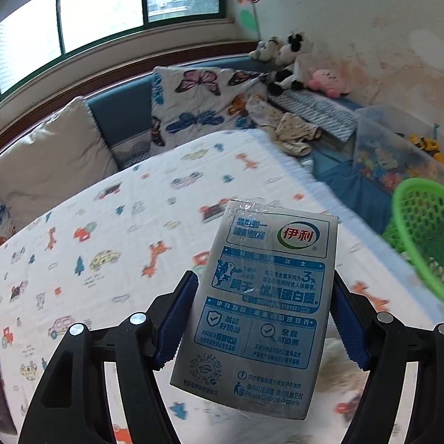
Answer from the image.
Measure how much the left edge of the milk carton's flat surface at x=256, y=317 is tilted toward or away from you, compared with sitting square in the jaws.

5 degrees away

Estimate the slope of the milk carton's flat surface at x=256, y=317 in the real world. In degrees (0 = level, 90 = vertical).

8 degrees

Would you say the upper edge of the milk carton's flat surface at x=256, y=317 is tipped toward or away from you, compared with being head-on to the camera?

away

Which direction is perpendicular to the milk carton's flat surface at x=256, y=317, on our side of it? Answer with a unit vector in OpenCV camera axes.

[-0.20, -0.55, -0.81]

